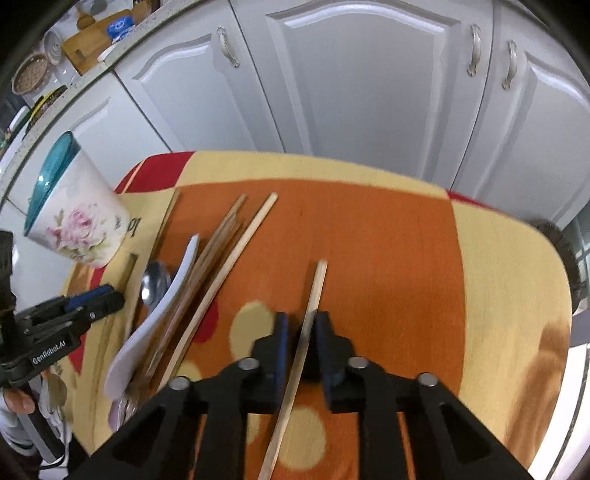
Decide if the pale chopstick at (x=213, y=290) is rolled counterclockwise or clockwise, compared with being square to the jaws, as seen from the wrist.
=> Clockwise
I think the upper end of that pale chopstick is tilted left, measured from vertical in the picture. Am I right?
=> No
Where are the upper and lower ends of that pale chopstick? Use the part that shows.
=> (x=275, y=193) and (x=161, y=390)
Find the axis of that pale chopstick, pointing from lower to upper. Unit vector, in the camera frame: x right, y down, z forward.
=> [0.48, -0.81, 0.34]
